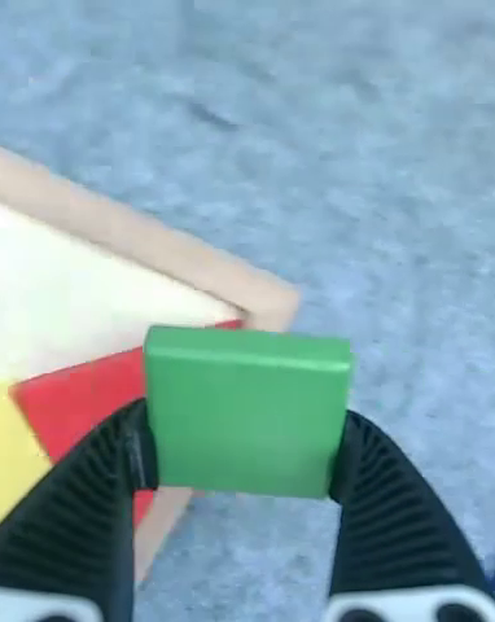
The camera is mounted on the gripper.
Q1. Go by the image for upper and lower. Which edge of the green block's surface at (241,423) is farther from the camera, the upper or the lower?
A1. Lower.

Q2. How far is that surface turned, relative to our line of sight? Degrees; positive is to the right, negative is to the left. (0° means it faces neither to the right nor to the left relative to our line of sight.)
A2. -8

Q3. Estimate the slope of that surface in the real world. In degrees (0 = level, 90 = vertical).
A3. 9 degrees.

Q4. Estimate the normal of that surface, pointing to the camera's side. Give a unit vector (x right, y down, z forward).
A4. x=-0.09, y=0.50, z=-0.86

